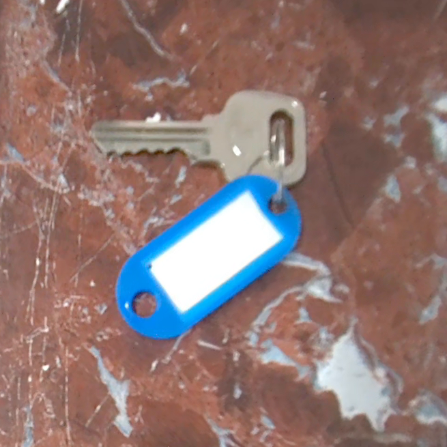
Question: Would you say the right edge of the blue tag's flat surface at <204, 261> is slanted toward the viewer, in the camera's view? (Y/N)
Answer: N

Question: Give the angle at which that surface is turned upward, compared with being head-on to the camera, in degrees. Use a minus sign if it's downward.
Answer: 18

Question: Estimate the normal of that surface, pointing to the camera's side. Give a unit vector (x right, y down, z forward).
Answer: (0.25, -0.36, -0.90)

